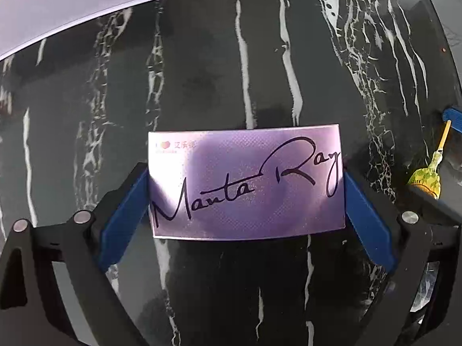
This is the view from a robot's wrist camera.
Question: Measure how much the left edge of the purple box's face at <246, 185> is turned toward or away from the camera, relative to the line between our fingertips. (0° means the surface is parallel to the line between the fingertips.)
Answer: 1° toward the camera

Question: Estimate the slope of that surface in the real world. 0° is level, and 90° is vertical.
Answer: 5°

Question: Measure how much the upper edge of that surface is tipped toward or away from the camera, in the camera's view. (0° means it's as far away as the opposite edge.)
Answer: 7° toward the camera

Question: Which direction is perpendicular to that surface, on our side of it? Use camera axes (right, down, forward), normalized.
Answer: x=-0.03, y=0.07, z=-1.00

